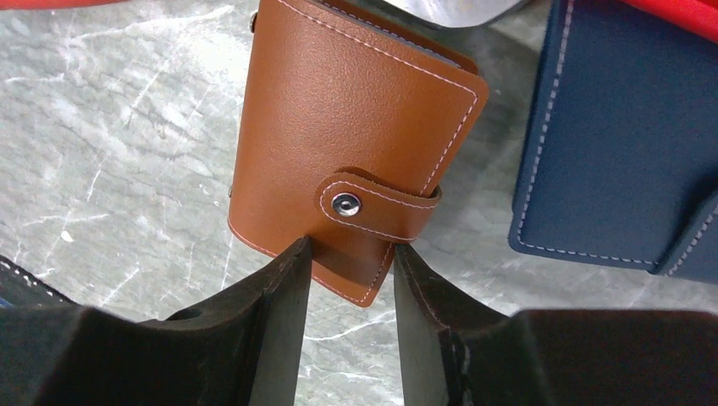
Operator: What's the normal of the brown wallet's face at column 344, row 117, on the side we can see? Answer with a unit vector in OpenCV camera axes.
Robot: (-0.26, 0.50, -0.83)
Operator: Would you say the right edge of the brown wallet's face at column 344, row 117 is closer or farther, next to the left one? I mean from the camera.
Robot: Closer.
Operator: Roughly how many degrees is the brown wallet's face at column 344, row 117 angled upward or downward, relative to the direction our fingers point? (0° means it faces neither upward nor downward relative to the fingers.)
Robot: 19° upward.
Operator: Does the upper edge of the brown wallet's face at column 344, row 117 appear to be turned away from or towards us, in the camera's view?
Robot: Towards us.
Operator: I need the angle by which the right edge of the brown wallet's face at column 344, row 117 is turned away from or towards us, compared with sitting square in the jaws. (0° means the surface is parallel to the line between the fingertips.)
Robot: 14° towards us.
